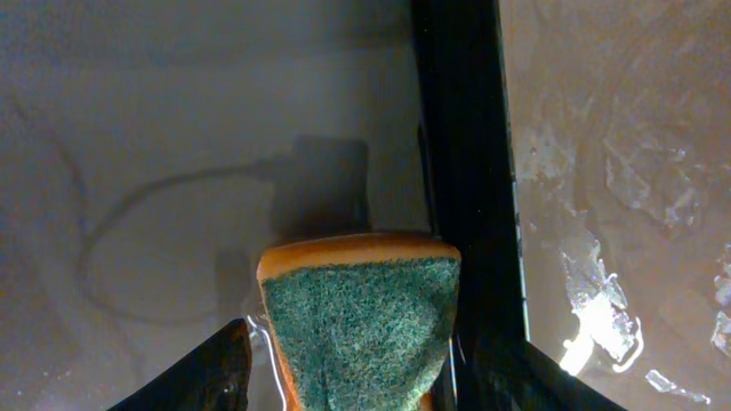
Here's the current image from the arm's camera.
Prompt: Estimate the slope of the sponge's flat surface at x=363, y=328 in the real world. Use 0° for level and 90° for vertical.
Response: 3 deg

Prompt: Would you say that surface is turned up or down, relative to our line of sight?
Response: Down

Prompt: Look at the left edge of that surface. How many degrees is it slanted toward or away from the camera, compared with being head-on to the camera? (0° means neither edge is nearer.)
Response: 5 deg toward

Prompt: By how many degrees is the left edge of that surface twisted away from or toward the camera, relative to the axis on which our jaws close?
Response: 5 deg toward

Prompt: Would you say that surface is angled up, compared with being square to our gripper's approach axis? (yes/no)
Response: Yes

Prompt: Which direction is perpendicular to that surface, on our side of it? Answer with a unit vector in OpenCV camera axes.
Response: [0.08, 0.12, -0.99]

